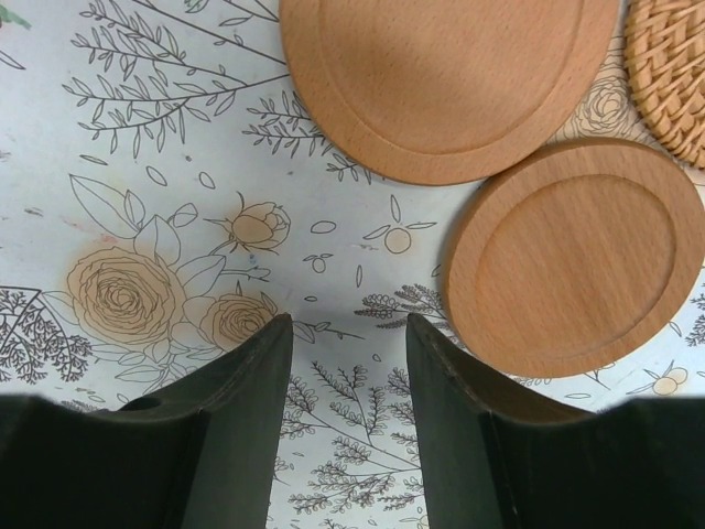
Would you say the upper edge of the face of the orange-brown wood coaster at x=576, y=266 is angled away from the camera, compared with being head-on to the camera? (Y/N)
N
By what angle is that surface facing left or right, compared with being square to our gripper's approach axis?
right by 3°
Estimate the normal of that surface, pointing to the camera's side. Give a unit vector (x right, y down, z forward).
[0.04, 0.43, -0.90]
